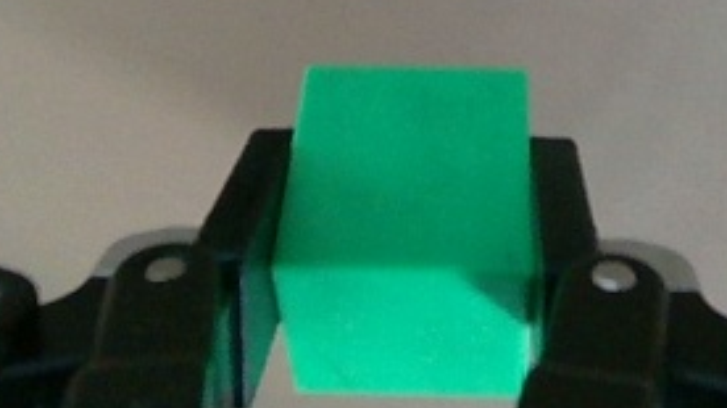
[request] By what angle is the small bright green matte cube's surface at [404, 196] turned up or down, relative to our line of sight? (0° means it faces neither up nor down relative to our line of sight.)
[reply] 33 deg up.
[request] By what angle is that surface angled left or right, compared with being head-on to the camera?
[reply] 1 deg left.
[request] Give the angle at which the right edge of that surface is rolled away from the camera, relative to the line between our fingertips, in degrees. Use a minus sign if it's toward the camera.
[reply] 3
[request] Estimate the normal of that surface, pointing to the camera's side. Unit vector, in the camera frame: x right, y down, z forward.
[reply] (-0.04, -0.54, -0.84)
